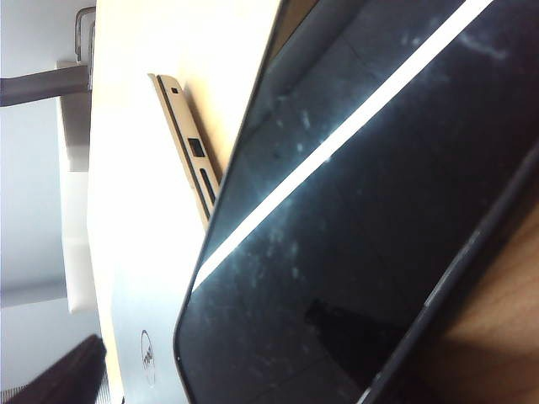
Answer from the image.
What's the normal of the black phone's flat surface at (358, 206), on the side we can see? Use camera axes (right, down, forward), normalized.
[-0.74, 0.01, -0.67]
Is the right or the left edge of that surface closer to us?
right
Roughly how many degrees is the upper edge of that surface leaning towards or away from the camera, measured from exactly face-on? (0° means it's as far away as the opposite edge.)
1° towards
